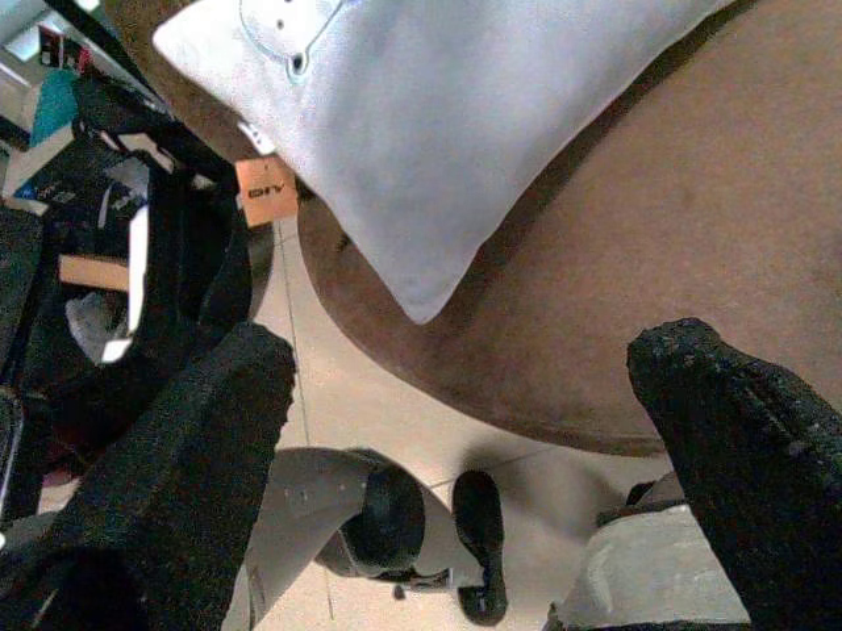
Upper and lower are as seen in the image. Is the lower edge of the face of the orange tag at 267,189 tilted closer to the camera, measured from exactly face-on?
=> no
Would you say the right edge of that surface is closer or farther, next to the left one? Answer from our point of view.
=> farther
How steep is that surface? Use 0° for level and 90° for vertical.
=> 64°
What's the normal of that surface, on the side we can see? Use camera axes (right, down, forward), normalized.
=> x=0.43, y=0.39, z=-0.82
